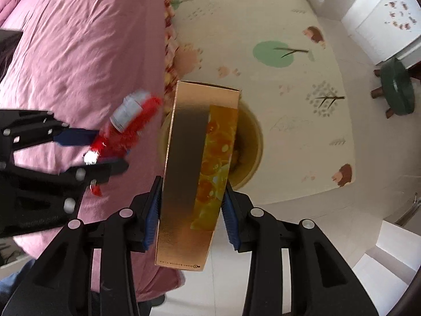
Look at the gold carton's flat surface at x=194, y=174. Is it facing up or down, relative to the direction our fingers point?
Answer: up
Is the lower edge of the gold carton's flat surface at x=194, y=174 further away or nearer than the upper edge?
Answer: further away
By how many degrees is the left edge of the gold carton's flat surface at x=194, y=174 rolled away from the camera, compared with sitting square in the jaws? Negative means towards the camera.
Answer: 4
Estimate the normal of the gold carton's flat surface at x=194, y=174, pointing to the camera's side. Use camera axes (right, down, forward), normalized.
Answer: x=0.05, y=0.18, z=-0.98
